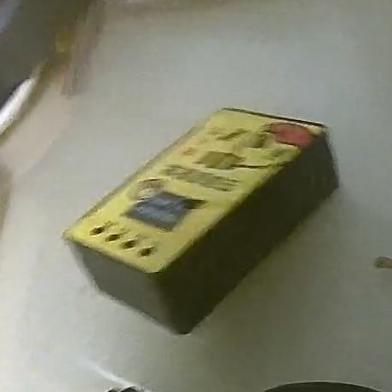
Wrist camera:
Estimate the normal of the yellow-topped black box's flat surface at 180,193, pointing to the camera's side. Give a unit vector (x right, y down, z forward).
(-0.32, -0.79, -0.52)
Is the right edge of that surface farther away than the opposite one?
no
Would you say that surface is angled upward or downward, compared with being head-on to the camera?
up
